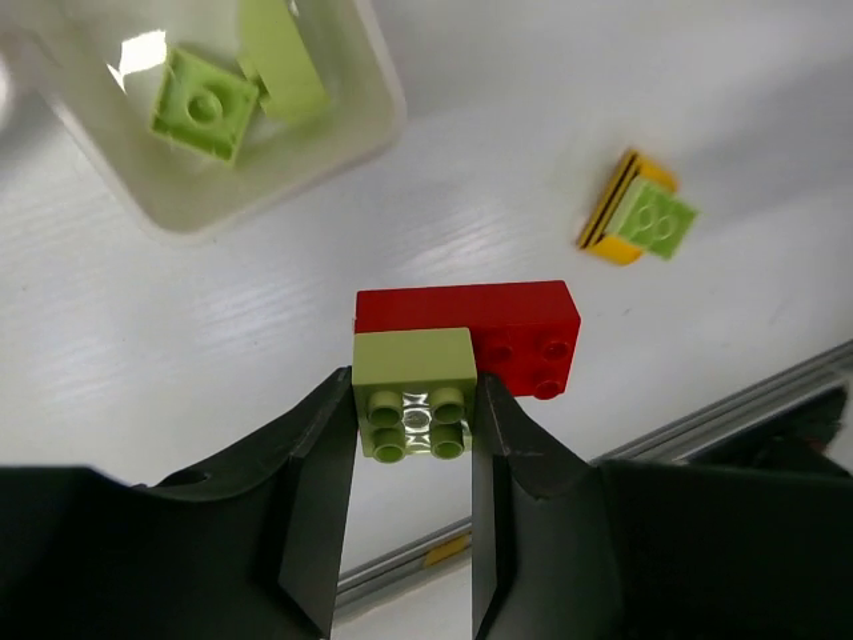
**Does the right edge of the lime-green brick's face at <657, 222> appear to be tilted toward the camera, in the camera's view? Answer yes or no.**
No

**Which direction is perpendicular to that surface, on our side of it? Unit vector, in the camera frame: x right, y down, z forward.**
[0.30, 0.42, -0.86]

